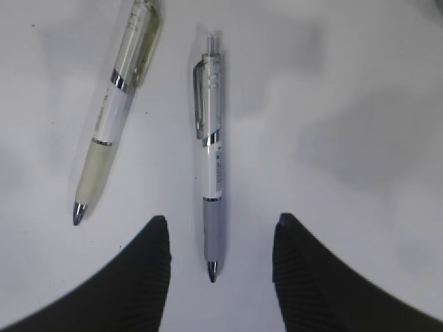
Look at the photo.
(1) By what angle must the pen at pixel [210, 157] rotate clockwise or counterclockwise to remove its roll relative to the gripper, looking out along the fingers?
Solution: Turn it clockwise by 2°
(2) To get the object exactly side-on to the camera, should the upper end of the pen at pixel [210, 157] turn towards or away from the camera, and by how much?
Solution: Turn it away from the camera by 11°
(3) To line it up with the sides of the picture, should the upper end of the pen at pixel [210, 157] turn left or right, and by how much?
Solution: Turn it right by 2°
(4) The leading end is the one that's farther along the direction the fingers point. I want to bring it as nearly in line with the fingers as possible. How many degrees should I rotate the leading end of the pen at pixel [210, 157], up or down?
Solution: Turn it down by 75°
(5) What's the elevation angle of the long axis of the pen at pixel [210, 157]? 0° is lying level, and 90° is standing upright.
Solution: 1°
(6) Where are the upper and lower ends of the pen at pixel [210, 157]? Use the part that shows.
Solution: [205, 34] and [214, 282]
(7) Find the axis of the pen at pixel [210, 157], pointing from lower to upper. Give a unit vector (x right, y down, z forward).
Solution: [-0.03, -0.98, -0.20]
